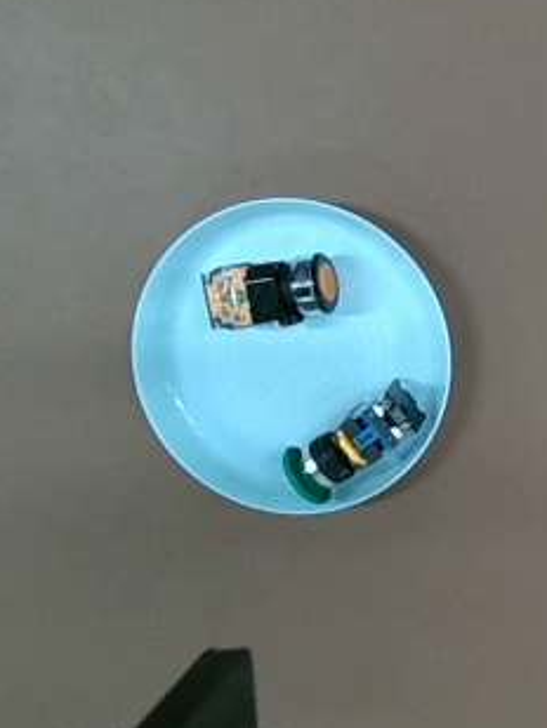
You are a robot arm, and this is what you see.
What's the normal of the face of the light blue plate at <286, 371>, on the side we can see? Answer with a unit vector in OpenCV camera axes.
[-0.33, 0.18, -0.92]

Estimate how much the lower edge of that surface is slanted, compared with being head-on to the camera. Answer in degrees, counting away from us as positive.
12

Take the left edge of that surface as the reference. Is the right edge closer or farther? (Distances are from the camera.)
closer

